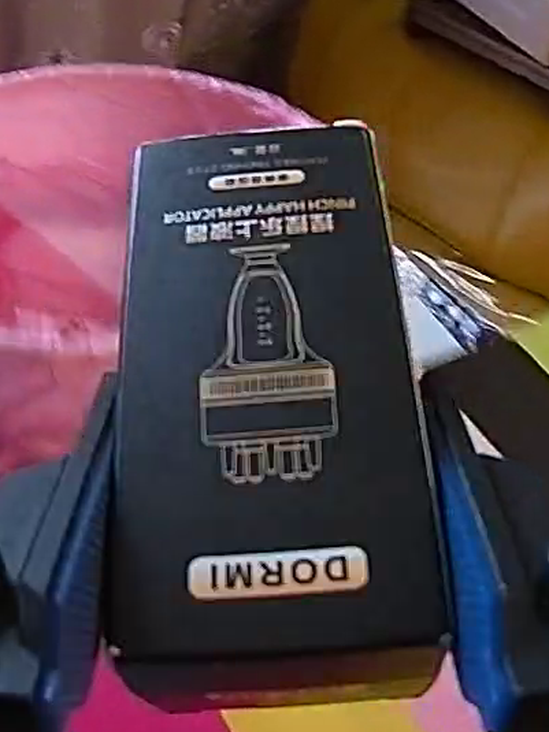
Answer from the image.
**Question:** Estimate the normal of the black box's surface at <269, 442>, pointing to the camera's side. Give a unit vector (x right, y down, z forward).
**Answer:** (-0.06, -0.51, -0.86)

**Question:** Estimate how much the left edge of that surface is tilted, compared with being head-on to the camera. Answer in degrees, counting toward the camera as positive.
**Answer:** -4

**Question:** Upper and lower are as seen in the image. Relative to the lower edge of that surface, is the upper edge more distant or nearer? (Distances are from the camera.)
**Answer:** more distant

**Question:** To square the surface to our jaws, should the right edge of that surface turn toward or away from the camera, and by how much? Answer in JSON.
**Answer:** {"turn": "away", "degrees": 4}

